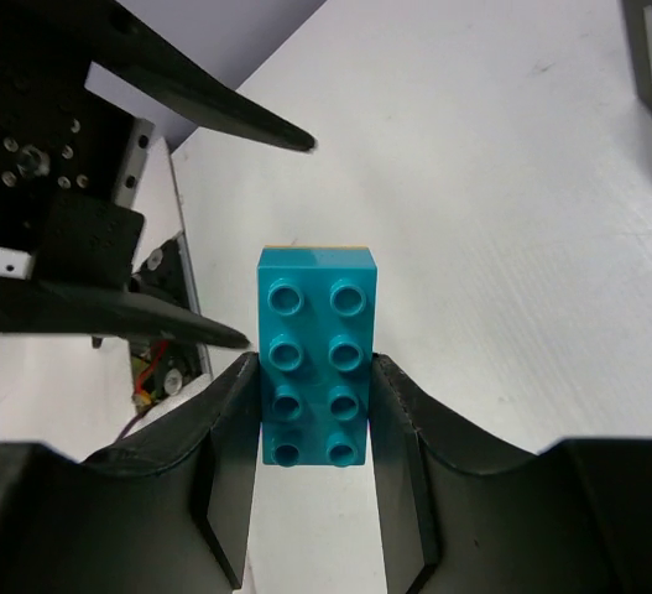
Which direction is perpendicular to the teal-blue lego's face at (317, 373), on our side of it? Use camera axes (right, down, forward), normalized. (0.00, 0.31, -0.95)
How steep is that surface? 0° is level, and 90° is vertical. 50 degrees
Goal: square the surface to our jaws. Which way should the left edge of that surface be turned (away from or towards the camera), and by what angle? 0 degrees
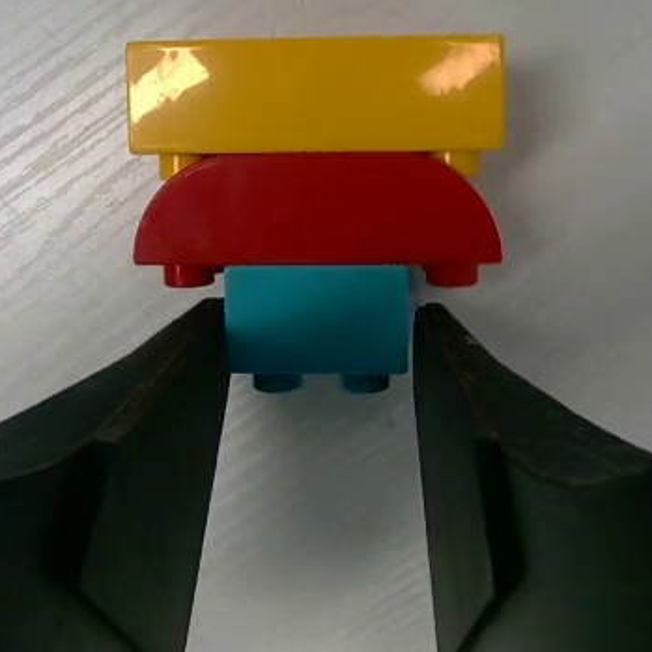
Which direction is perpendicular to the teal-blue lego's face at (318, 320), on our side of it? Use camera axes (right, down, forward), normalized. (-0.08, 0.29, -0.95)
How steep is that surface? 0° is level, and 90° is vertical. 4 degrees
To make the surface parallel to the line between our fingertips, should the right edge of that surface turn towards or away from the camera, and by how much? turn it 3 degrees away from the camera
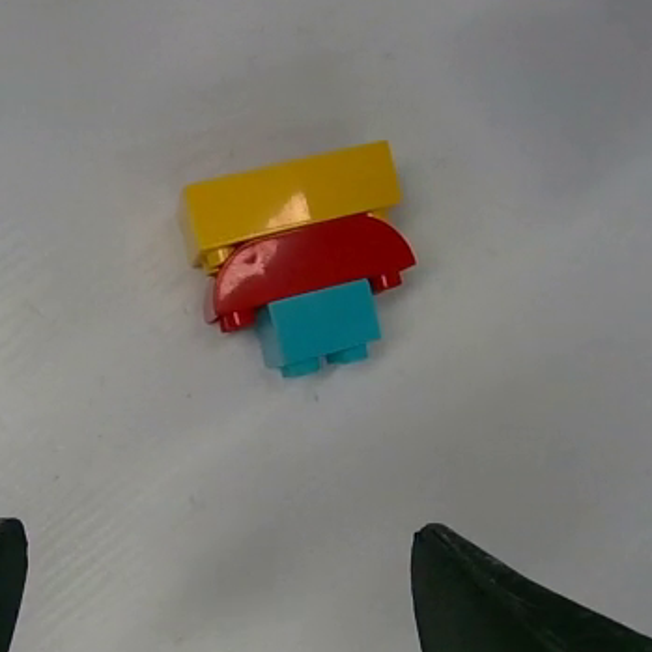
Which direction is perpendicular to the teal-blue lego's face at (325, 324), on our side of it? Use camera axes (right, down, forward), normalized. (0.27, -0.03, -0.96)
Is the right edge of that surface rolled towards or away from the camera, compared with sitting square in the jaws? away from the camera
